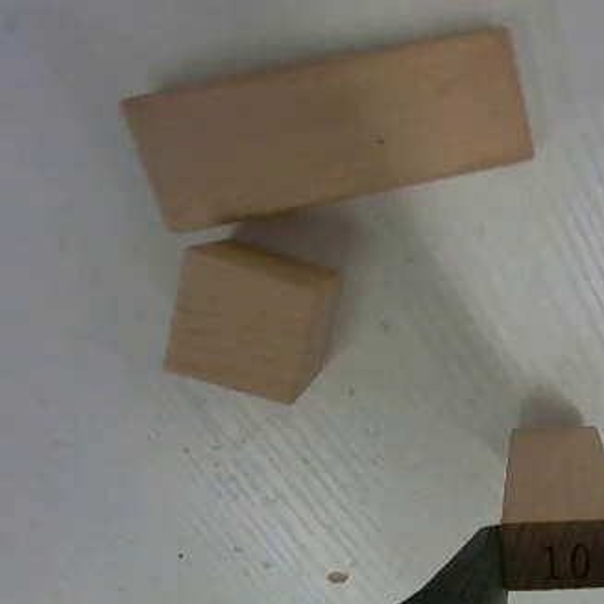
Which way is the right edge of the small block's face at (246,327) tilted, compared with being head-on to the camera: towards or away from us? towards us
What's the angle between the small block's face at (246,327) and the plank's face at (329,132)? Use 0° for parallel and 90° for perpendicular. 1 deg
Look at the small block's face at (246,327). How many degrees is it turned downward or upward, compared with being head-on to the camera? 11 deg downward
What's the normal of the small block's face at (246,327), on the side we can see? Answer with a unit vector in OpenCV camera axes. x=-0.22, y=0.15, z=-0.96
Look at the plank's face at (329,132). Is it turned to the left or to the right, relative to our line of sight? to the left
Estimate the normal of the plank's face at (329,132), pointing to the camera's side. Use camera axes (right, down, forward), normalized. x=-0.22, y=0.14, z=-0.97
